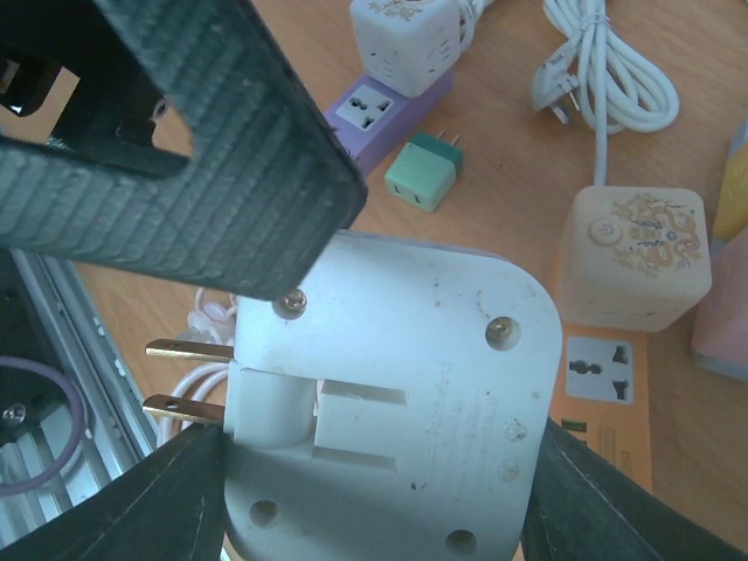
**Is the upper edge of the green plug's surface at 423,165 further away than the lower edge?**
Yes.

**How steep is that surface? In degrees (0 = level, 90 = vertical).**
1 degree.

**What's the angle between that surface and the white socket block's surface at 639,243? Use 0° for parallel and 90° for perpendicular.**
3 degrees.

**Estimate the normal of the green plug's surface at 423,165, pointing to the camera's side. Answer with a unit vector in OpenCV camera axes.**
(-0.18, -0.34, -0.92)

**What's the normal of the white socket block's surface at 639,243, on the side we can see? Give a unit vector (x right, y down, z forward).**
(-0.21, -0.39, -0.90)

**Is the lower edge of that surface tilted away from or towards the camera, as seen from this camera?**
Towards.

